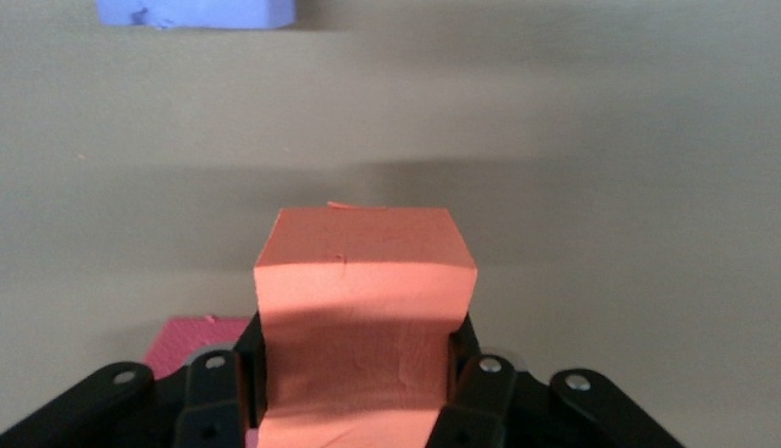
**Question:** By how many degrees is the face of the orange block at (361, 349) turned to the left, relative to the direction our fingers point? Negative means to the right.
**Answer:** -5

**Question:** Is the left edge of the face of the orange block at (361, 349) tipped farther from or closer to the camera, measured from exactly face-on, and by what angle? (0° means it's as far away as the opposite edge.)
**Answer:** closer to the camera by 2 degrees

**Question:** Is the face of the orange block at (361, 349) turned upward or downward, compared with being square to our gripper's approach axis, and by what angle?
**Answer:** downward by 11 degrees

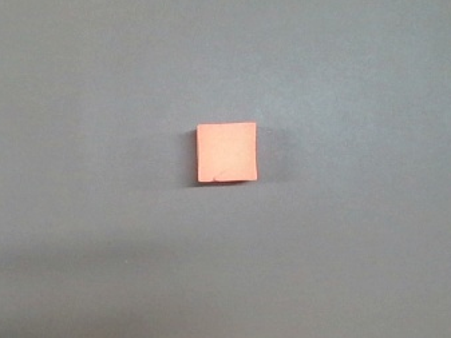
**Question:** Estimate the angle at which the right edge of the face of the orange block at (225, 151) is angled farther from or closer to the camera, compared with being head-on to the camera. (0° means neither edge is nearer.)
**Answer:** farther from the camera by 2 degrees

